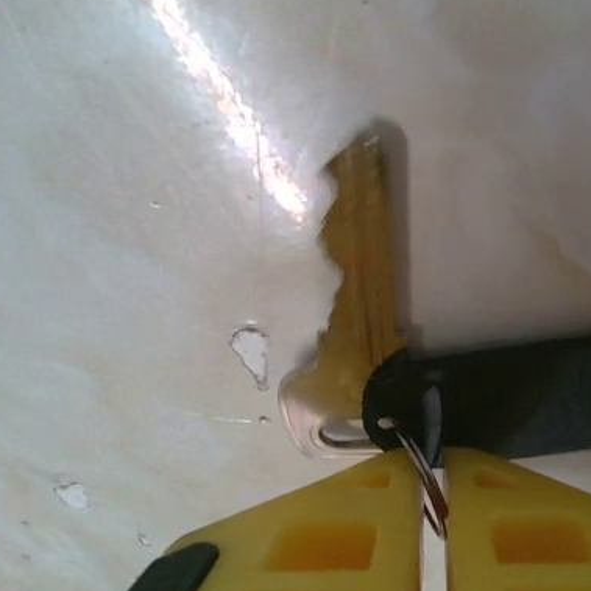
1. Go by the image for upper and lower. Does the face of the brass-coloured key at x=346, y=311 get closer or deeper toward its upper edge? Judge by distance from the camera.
Closer.
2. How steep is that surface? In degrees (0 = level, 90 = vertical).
3 degrees.
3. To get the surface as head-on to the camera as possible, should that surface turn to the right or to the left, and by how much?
Turn it to the right by 17 degrees.
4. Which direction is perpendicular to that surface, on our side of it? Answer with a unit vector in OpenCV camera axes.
[-0.29, 0.59, -0.75]
